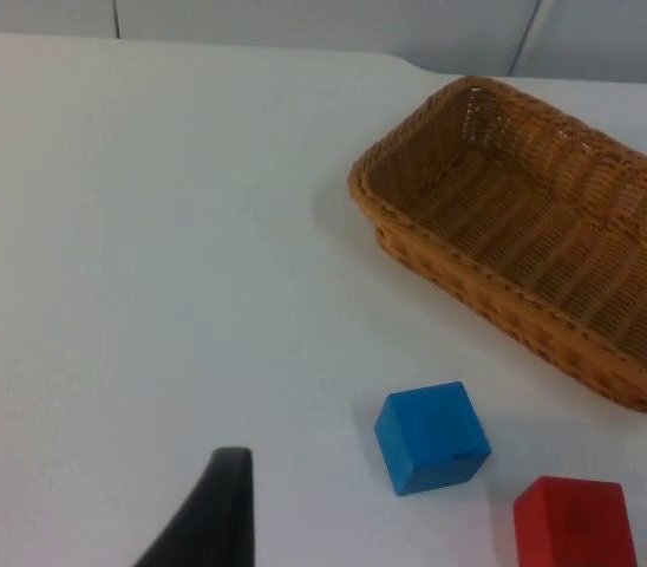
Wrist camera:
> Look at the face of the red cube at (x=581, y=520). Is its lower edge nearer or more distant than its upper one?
nearer
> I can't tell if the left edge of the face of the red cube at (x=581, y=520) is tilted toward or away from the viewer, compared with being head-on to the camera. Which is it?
toward the viewer
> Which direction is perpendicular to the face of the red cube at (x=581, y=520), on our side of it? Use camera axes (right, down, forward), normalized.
[0.12, -0.59, -0.80]
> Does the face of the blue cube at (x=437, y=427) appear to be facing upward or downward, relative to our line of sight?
upward
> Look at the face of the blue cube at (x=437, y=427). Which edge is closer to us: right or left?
the left edge
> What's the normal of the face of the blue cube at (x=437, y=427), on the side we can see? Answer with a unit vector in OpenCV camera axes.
[0.10, -0.61, -0.79]
